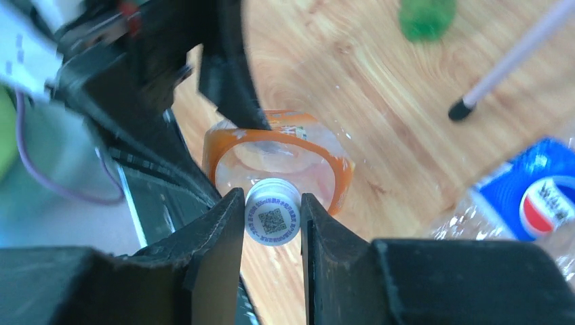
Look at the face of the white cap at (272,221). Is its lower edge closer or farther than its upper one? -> farther
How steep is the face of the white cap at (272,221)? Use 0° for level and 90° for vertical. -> 38 deg
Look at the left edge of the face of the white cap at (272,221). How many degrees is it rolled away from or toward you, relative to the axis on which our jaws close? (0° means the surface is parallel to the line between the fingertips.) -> 1 deg toward me
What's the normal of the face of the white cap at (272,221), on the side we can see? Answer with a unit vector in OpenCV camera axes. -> [0.01, 0.31, -0.95]
